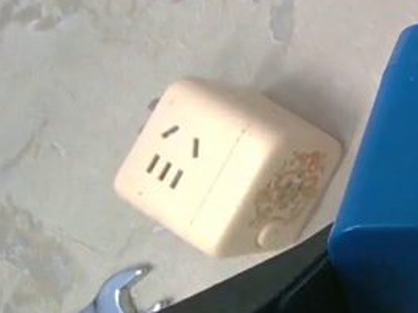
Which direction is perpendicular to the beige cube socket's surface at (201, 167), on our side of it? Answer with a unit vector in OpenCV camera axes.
x=-0.61, y=-0.07, z=-0.79
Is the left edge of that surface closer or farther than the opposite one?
farther
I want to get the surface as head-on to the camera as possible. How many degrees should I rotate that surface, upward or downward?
turn it 4° down
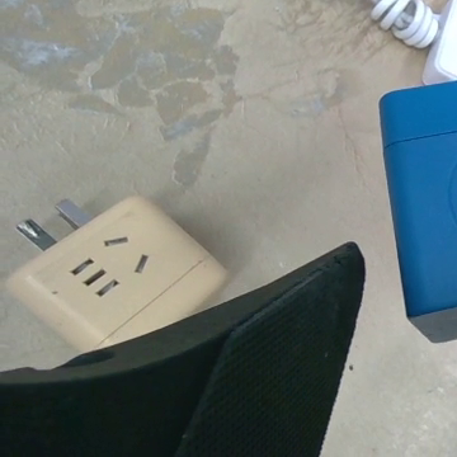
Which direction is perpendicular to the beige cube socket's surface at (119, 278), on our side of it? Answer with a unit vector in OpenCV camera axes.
x=0.09, y=-0.23, z=-0.97
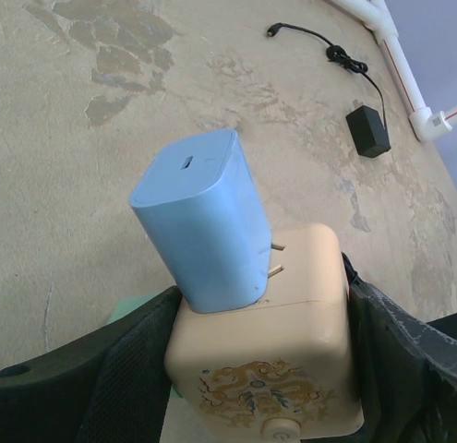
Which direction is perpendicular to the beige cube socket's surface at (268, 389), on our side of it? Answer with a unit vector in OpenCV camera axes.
x=-0.15, y=0.53, z=-0.84
